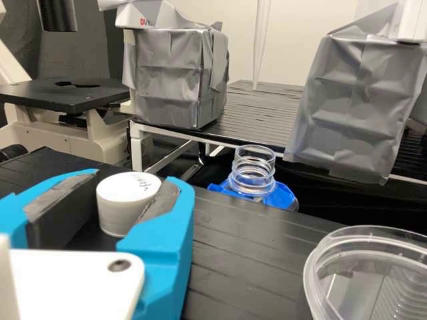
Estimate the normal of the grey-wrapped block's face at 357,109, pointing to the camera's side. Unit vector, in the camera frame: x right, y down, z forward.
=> x=-0.39, y=0.37, z=-0.85
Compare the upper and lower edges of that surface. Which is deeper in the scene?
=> The lower edge.
